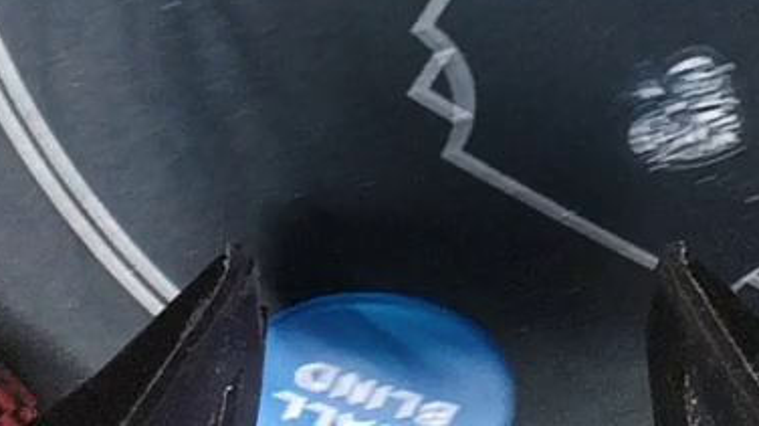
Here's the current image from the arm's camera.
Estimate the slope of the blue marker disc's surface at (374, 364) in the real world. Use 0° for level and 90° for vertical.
2°.
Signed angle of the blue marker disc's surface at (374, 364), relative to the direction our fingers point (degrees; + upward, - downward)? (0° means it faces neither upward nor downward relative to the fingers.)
22
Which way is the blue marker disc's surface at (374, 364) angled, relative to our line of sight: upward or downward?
Down.
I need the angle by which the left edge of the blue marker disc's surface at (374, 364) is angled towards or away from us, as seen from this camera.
3° away.
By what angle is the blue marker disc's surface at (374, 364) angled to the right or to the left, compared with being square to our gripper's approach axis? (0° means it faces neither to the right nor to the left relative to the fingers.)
4° right.
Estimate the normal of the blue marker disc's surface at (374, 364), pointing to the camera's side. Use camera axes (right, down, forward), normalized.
x=-0.04, y=0.44, z=-0.90
